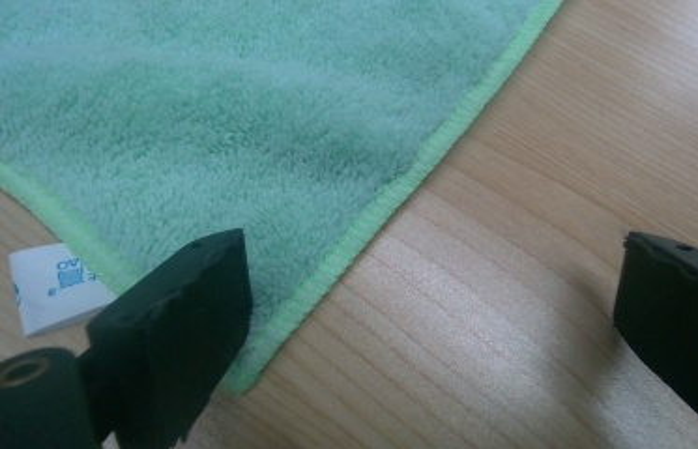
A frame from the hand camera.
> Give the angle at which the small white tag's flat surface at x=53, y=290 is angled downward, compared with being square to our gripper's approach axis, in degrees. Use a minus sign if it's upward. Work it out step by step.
Normal (right, down, forward): x=-0.04, y=-0.40, z=-0.92
Fingers: x=0.10, y=-0.31, z=0.95
Result: -41
